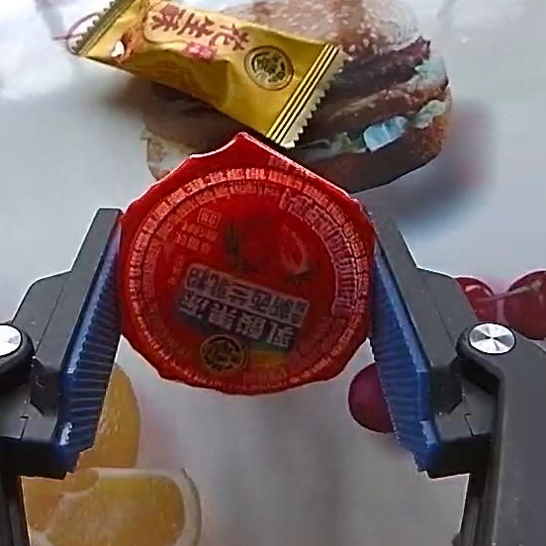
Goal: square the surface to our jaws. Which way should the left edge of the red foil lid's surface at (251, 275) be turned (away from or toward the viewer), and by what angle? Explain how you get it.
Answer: Normal (right, down, forward): [0.00, 0.14, -0.99]
Line between the fingertips: [1.00, -0.01, 0.06]
Result: turn it toward the viewer by 3 degrees
